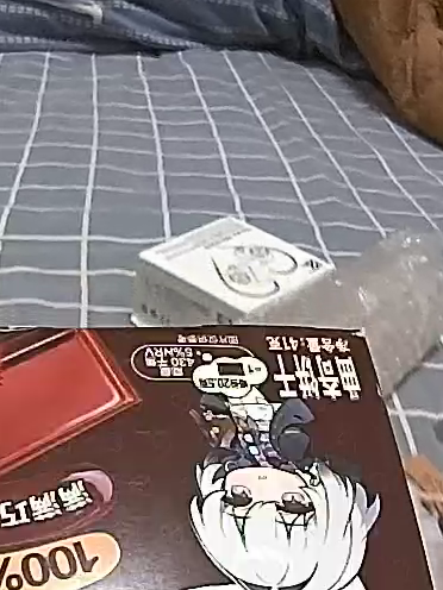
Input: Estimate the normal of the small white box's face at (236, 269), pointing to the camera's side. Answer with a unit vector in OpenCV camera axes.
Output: [0.11, -0.84, -0.53]
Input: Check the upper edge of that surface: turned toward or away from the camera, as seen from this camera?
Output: Away from the camera
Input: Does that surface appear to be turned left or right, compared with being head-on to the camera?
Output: Right
